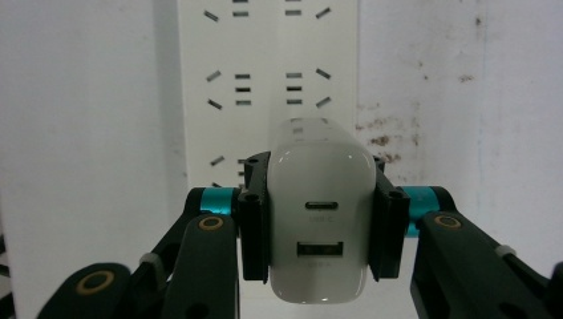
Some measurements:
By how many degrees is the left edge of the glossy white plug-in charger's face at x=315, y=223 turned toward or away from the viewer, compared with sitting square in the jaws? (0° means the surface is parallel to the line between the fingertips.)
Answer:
0 degrees
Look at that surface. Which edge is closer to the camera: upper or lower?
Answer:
upper
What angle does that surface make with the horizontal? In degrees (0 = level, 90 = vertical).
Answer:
6 degrees
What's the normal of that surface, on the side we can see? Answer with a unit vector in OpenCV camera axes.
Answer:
(0.00, 0.24, -0.97)
